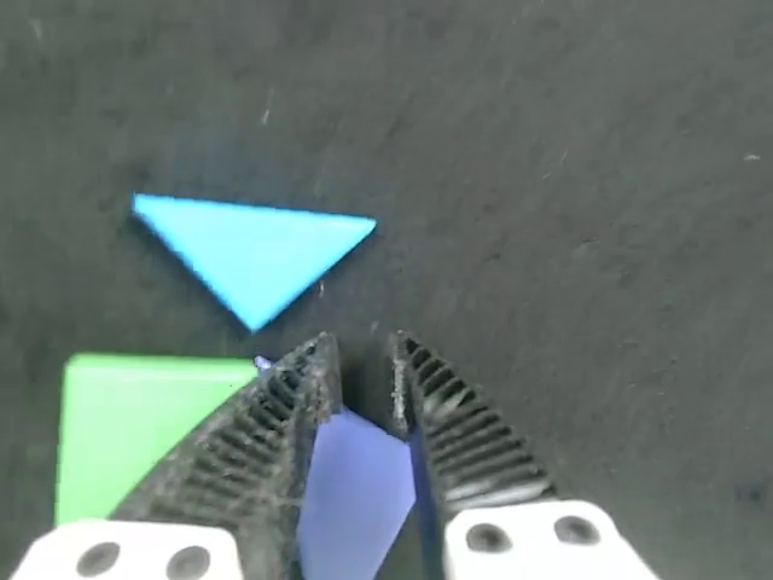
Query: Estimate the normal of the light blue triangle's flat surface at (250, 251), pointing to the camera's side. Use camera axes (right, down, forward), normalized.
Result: x=0.29, y=0.08, z=-0.95
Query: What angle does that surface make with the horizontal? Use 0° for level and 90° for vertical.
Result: 3°
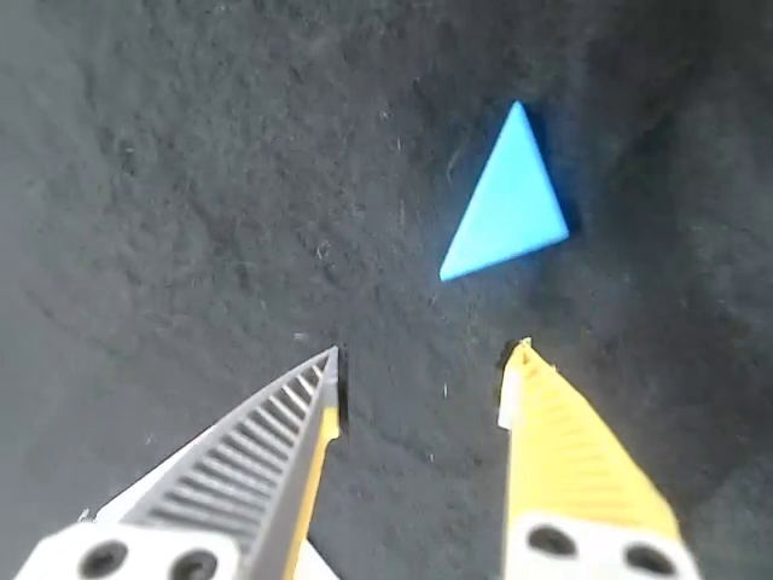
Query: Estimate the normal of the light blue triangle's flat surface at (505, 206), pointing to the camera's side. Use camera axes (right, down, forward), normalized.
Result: x=-0.38, y=0.31, z=-0.87
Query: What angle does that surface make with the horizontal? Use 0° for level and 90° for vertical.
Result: 2°
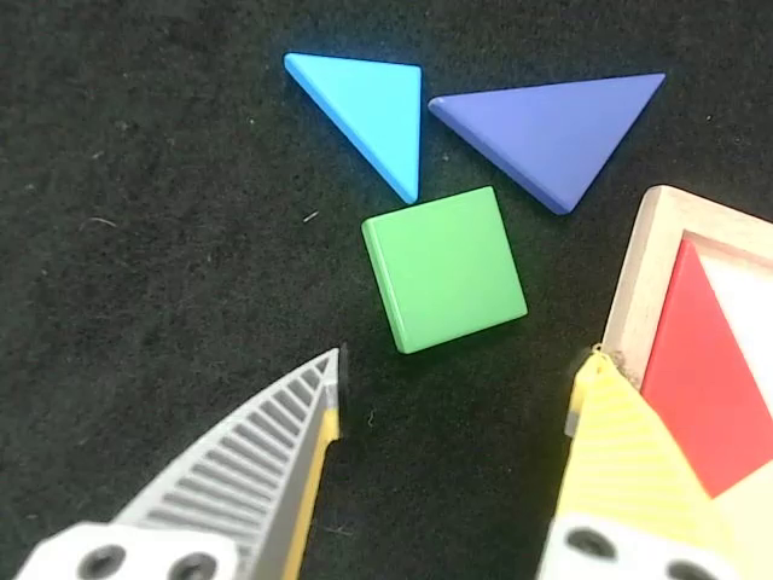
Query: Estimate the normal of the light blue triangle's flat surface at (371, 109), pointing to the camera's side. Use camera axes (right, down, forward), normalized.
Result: x=0.17, y=0.03, z=-0.99
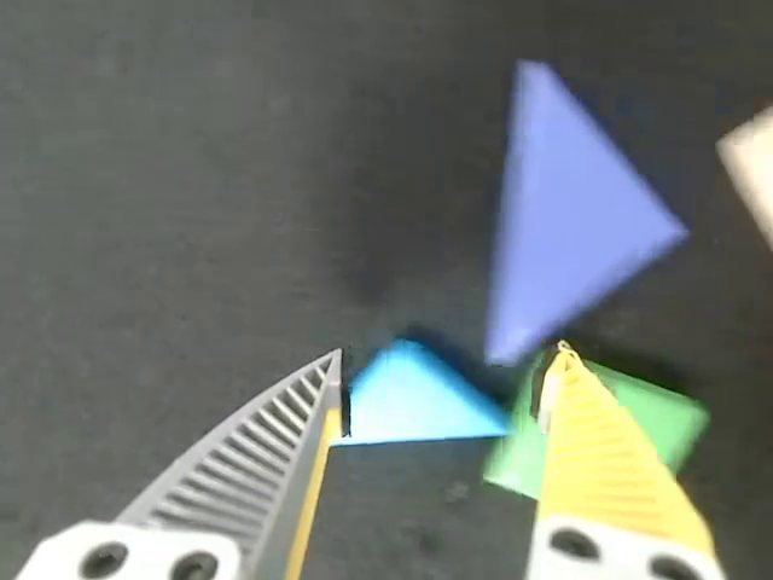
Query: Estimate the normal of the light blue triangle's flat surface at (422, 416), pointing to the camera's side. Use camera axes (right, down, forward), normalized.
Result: x=-0.13, y=0.28, z=-0.95
